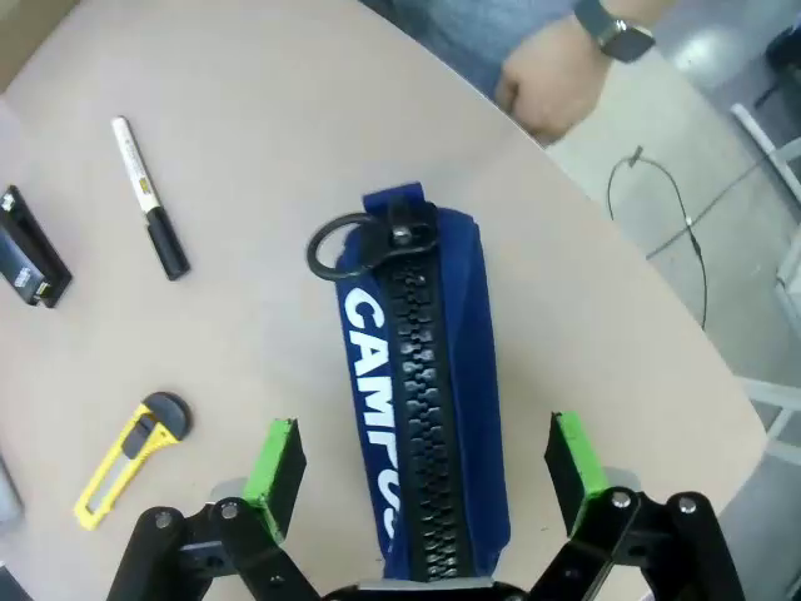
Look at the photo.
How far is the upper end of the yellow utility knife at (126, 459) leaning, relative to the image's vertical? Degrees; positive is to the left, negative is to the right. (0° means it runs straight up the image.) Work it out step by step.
Ends: upper (178, 397); lower (78, 522)
Result: -39
